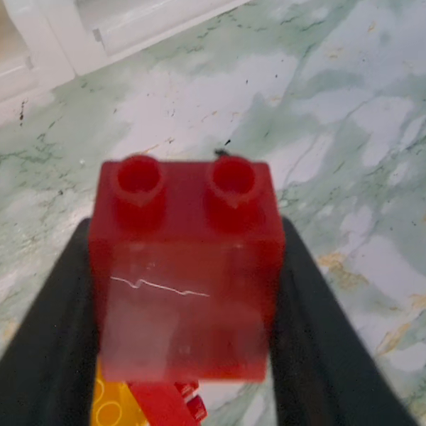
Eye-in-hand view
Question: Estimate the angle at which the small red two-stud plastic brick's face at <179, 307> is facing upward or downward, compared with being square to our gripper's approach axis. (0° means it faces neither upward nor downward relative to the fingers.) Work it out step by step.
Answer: Normal (right, down, forward): (0.07, 0.71, -0.71)
Fingers: (-0.06, -0.79, 0.61)
Result: Up by 7 degrees.

